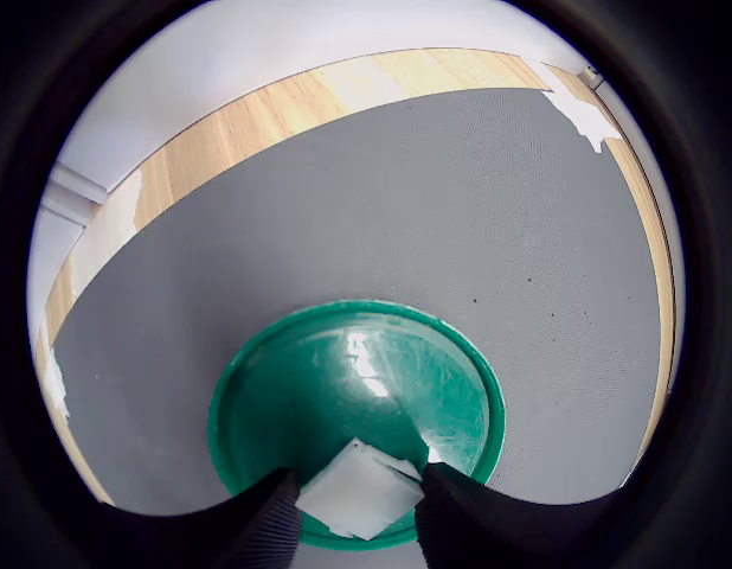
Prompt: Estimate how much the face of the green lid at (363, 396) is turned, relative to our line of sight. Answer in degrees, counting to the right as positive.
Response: 3

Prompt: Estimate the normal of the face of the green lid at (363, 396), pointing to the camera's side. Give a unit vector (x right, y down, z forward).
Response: (0.06, -0.09, -0.99)

